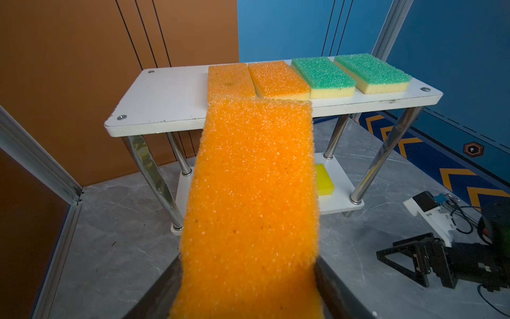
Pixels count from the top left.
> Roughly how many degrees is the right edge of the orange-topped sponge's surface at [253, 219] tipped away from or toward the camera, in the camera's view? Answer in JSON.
{"direction": "away", "degrees": 1}
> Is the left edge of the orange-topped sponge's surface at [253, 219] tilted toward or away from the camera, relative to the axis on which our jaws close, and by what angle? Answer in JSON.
{"direction": "away", "degrees": 1}
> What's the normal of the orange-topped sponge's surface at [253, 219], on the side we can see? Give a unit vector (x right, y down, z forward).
[0.03, -0.41, -0.91]
